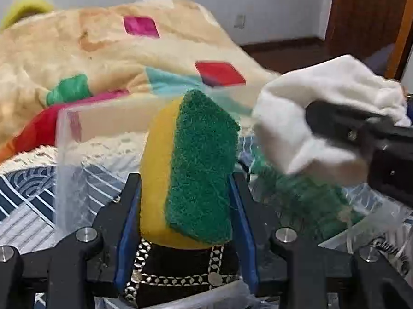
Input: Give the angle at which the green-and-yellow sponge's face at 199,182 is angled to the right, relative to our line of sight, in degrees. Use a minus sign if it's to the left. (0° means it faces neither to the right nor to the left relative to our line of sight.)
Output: 35
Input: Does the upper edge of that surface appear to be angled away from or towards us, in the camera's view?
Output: away
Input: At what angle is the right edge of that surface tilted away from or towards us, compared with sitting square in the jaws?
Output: away by 31°
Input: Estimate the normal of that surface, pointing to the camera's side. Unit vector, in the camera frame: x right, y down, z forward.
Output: [0.58, -0.31, -0.75]
